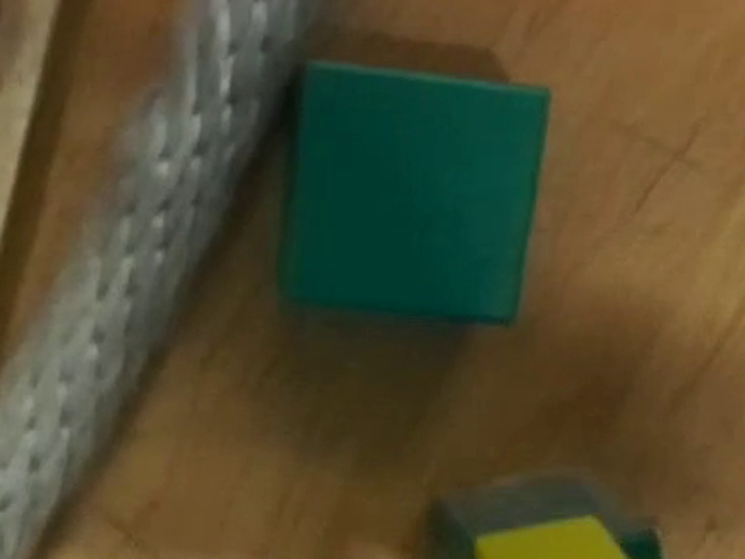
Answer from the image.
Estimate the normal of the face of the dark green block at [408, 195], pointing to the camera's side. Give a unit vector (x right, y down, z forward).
[0.13, 0.10, -0.99]

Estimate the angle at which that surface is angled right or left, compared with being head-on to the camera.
9 deg right

